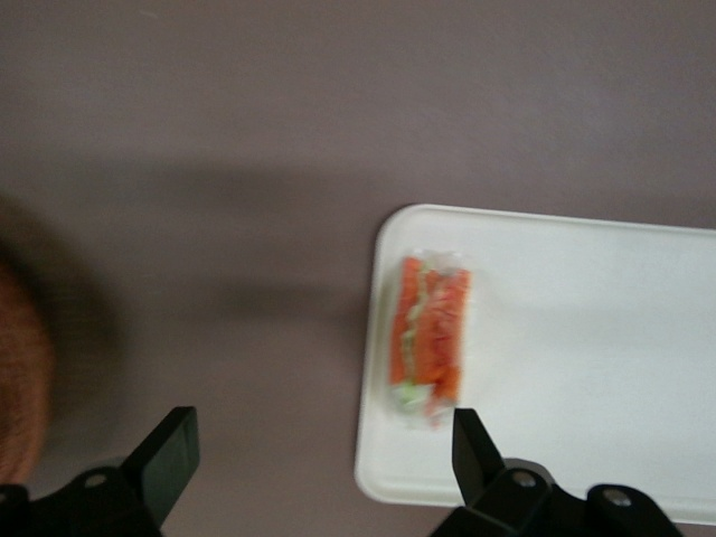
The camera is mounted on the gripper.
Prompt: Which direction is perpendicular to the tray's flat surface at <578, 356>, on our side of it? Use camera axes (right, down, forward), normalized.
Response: (0.00, 0.27, -0.96)

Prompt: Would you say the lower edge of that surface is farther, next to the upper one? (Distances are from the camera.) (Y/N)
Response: Y

